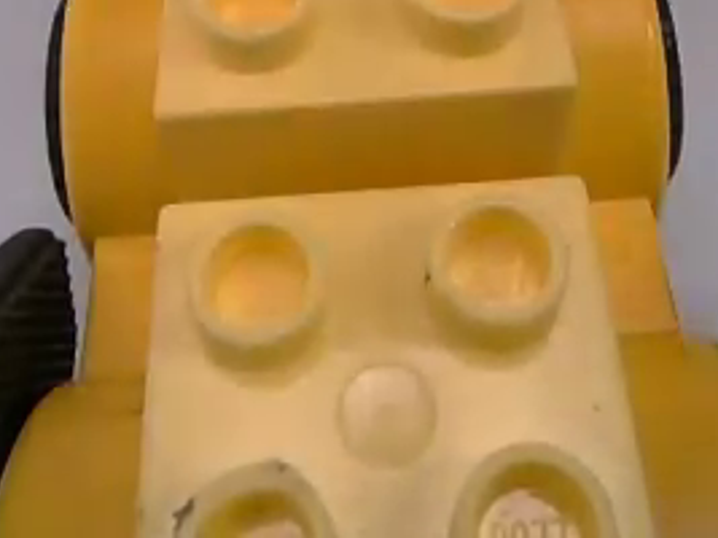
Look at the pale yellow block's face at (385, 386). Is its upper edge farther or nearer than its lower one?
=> Farther
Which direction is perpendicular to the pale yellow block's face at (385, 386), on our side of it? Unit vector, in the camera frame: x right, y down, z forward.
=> x=-0.01, y=-0.38, z=-0.93
